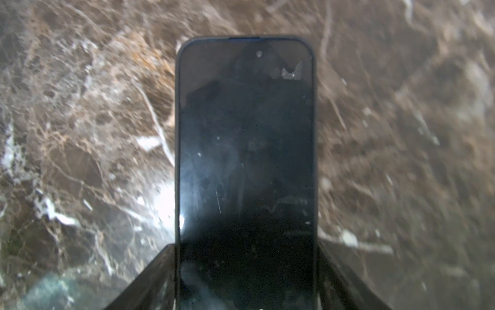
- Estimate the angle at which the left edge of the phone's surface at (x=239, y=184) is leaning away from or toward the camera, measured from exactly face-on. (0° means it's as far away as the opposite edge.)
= away by 3°
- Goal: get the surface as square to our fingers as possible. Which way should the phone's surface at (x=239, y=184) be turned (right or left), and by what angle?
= turn it right by 1°
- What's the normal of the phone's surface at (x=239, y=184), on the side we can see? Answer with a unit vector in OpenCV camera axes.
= x=0.00, y=-0.02, z=-1.00
